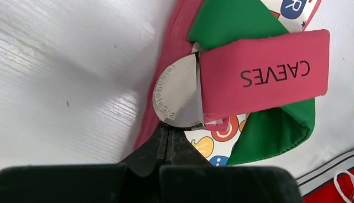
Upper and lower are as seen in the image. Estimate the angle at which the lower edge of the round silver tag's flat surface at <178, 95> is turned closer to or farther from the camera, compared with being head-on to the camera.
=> 20° closer
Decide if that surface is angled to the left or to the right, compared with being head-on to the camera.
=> left
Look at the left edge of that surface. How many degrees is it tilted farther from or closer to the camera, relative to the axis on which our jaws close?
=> 11° farther
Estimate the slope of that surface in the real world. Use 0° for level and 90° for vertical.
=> 53°
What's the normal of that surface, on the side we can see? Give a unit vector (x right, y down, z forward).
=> (-0.20, -0.30, -0.93)
